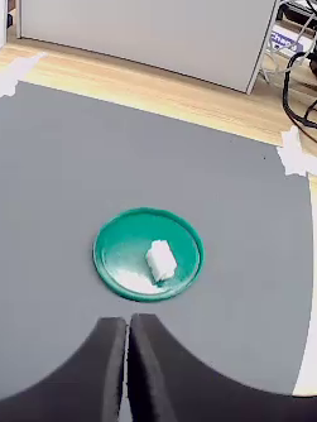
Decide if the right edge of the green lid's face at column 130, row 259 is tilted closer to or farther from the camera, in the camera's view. Farther.
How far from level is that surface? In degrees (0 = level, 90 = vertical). 0°.
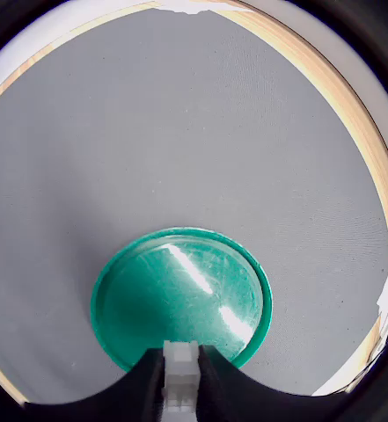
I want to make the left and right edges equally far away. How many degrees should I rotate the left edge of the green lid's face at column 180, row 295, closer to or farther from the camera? Turn it farther from the camera by 3°.
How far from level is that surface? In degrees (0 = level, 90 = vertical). 1°.
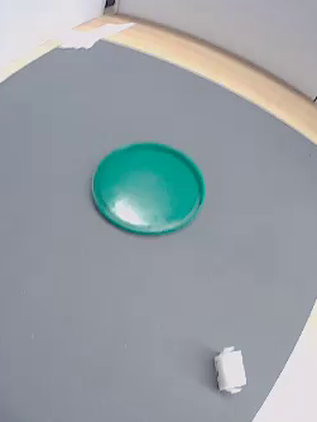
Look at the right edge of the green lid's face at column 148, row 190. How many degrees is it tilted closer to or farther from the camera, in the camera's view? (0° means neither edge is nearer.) Farther by 8°.
